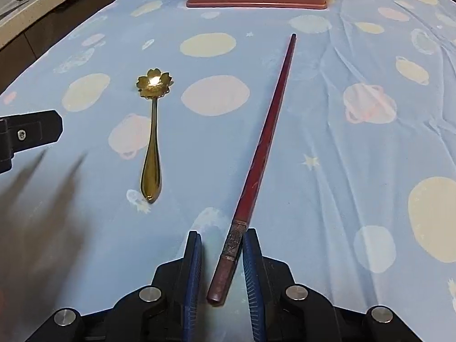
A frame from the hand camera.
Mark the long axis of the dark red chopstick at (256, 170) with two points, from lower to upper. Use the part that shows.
(212, 305) and (294, 33)
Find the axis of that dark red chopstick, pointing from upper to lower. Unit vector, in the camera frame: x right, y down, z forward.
(-0.29, 0.77, -0.57)
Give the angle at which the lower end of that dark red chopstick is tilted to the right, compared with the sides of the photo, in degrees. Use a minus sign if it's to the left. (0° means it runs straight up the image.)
-17
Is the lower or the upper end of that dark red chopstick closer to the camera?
lower
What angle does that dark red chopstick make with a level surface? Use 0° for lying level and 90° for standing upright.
1°
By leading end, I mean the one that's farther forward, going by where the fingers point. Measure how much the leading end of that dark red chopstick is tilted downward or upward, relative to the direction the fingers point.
39° up
